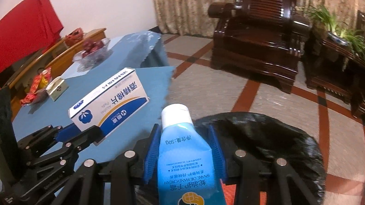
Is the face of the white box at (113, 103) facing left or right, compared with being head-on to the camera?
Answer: Right.
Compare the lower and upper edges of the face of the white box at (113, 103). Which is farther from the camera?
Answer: Lower.
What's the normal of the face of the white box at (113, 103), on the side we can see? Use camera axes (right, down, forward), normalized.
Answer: x=0.74, y=0.31, z=-0.59
